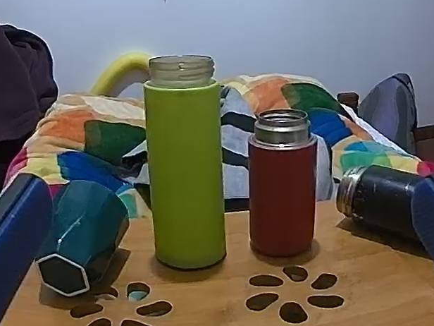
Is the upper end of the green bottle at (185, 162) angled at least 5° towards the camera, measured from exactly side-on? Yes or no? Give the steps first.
Ends: upper (183, 56); lower (189, 269)
Axis, lower to upper (right, down, forward): x=0.00, y=-0.94, z=-0.35
Result: Yes.
